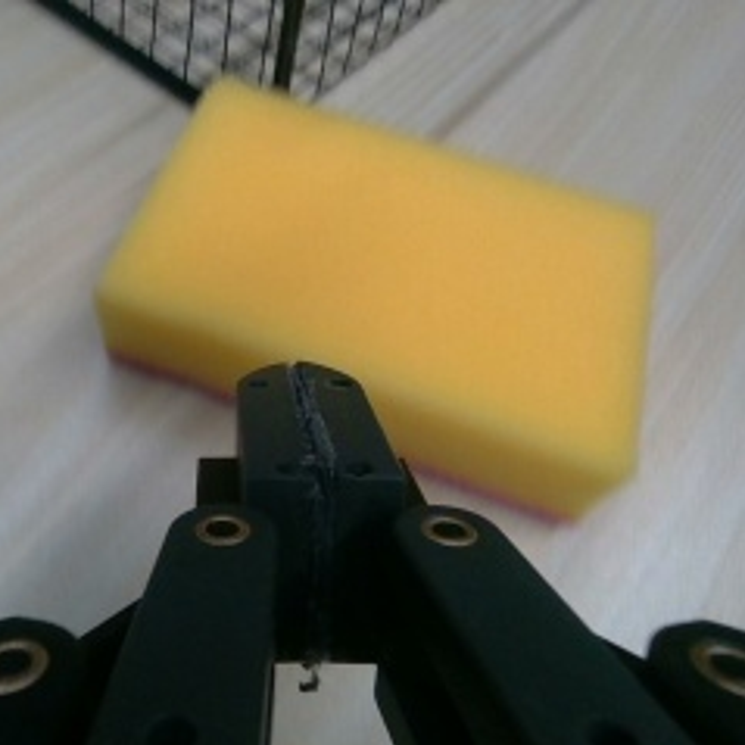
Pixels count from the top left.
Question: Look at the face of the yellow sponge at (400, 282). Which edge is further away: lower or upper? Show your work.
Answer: Normal (right, down, forward): [0.23, -0.45, -0.86]
Result: The upper edge

